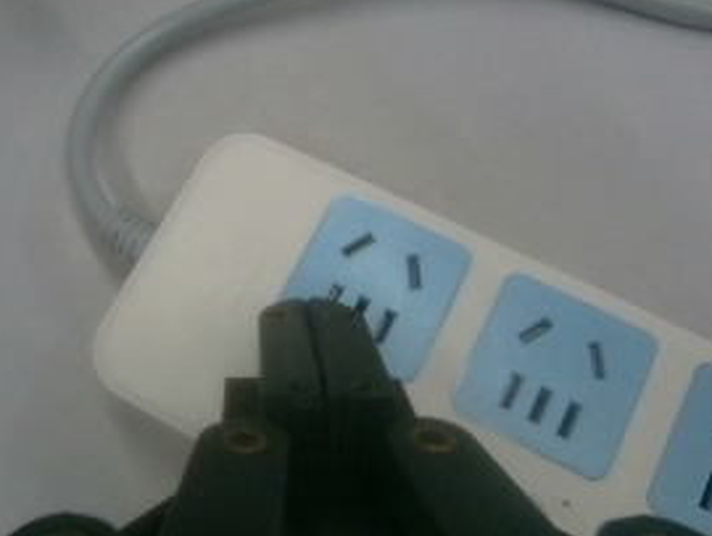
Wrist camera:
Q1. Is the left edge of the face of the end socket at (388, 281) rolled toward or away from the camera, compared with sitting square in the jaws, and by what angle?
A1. Away by 4 degrees

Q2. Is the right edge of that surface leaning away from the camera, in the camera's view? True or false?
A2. True

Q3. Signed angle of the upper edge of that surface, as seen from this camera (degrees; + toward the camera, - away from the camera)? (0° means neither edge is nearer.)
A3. -17

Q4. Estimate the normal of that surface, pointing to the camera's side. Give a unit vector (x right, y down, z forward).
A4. [0.10, -0.31, -0.95]

